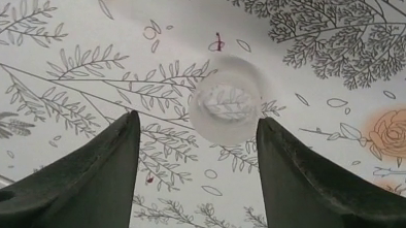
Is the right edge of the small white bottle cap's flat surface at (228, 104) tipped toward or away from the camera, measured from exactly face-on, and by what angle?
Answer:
8 degrees toward.
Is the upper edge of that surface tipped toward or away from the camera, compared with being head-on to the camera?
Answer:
Toward.
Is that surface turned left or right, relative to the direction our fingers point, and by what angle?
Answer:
10 degrees left.
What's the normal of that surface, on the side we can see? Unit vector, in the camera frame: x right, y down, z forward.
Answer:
x=-0.17, y=0.53, z=-0.83
